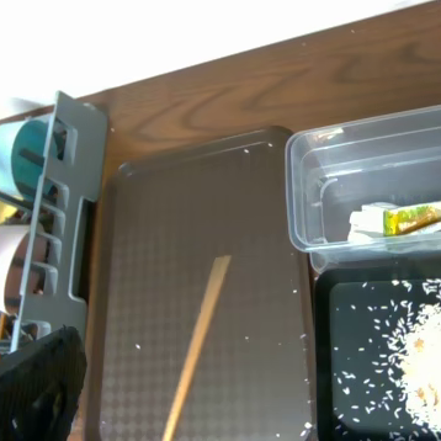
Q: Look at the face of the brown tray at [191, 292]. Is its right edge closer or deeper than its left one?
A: Closer.
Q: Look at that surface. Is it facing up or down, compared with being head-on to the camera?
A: Up.
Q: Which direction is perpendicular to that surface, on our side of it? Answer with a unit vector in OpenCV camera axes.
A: [-0.42, -0.32, -0.85]
